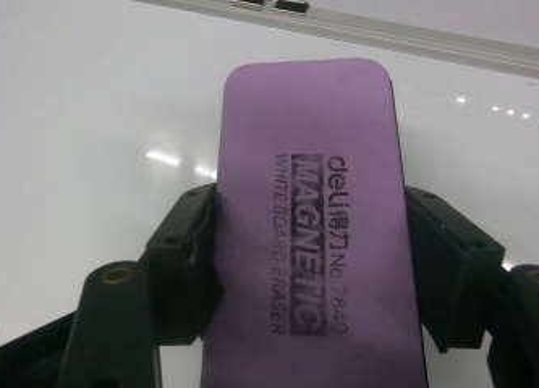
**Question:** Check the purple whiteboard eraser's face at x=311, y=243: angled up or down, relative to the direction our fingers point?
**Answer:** up

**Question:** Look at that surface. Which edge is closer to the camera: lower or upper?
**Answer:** the lower edge

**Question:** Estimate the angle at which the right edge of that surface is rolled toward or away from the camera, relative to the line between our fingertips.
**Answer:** 6° toward the camera

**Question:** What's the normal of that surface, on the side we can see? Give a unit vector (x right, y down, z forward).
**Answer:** x=-0.11, y=-0.29, z=-0.95

